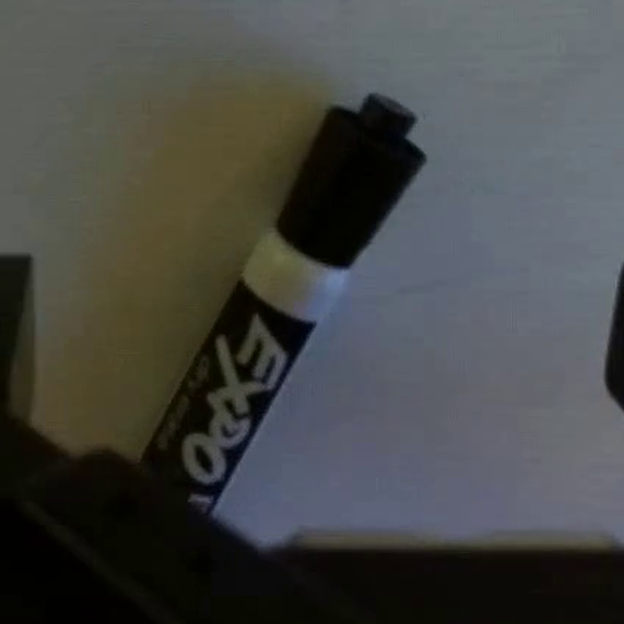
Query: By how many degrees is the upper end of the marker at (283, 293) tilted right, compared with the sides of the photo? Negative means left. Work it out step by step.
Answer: Ends: upper (392, 100); lower (171, 491)
Result: 29
